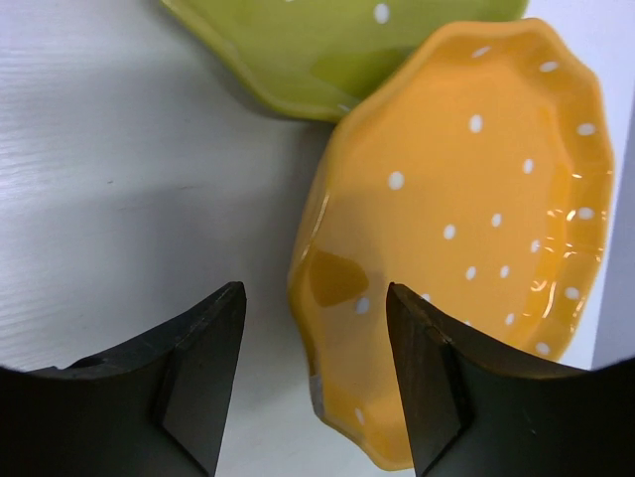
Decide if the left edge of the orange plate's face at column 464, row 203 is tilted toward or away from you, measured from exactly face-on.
toward
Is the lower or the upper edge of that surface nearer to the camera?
upper
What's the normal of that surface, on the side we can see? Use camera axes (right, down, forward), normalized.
(0.51, 0.24, -0.82)
